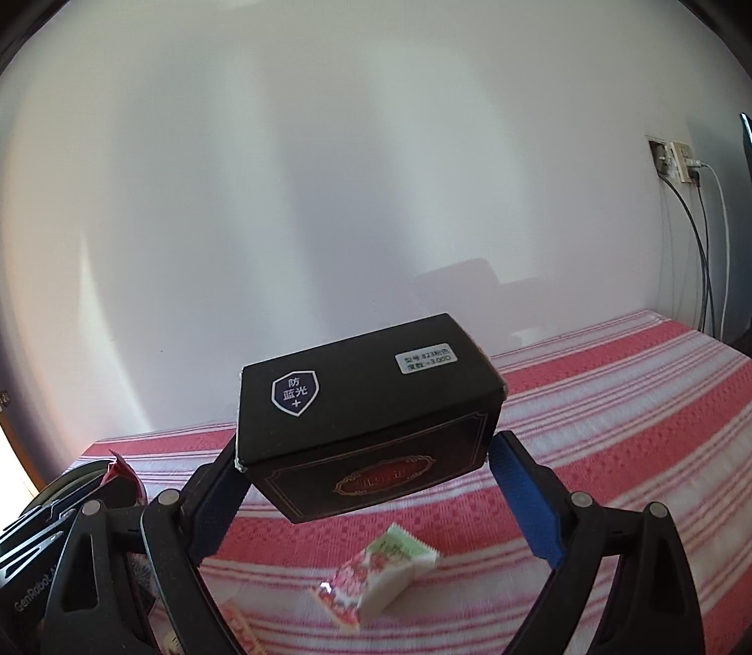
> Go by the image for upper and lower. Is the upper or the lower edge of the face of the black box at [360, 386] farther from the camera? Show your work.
Normal (right, down, forward): (-0.12, -0.76, -0.64)
Result: The upper edge
